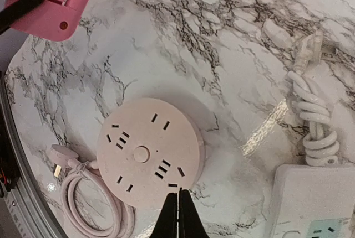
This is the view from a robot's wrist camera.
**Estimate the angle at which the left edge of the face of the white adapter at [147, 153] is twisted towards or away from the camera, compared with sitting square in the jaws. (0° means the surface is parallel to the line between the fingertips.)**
17 degrees away from the camera.

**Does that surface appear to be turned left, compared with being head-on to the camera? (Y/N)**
Y

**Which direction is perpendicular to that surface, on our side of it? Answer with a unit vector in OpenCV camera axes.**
[-0.27, -0.12, -0.96]

